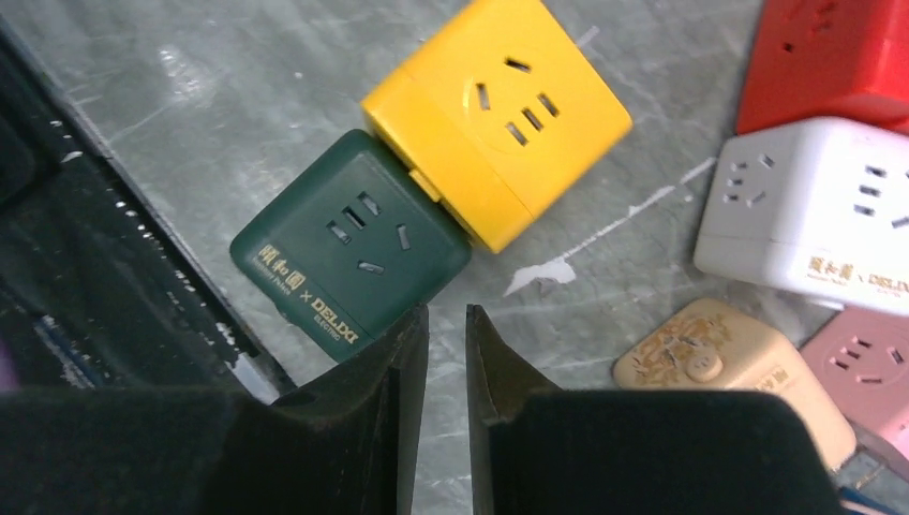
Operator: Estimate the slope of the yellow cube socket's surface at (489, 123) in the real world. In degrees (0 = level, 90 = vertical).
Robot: 8 degrees.
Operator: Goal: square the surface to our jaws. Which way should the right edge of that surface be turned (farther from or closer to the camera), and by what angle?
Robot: Turn it 5 degrees closer to the camera.
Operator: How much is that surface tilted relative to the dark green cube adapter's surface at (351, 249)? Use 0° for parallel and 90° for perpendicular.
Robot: 7 degrees.
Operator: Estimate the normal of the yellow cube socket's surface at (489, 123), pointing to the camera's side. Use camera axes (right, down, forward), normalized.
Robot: (0.06, 0.06, -1.00)
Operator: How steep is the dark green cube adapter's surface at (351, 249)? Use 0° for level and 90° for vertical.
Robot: 2 degrees.
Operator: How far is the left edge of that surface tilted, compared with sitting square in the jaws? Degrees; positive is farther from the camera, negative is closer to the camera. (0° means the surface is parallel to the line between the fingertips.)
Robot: -2
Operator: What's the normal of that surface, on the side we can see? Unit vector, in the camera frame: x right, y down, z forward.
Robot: (0.01, 0.17, -0.99)
